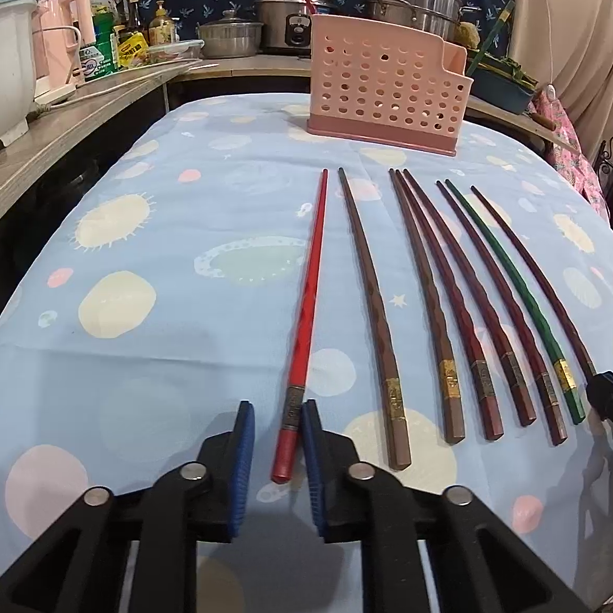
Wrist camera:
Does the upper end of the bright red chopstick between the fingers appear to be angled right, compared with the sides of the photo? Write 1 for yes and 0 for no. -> 1
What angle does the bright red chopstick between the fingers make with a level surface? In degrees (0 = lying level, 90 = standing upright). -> 1°
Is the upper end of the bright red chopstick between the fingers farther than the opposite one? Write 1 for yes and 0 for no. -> 1
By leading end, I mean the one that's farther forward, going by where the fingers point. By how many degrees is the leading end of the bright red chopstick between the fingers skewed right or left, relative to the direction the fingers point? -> Right by 12°
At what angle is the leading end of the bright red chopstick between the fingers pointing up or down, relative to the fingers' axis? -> Up by 37°
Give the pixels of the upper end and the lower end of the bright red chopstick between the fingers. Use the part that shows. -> 325,169 and 280,483
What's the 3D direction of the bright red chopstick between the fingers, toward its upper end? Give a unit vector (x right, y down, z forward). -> x=0.11, y=-0.74, z=0.66
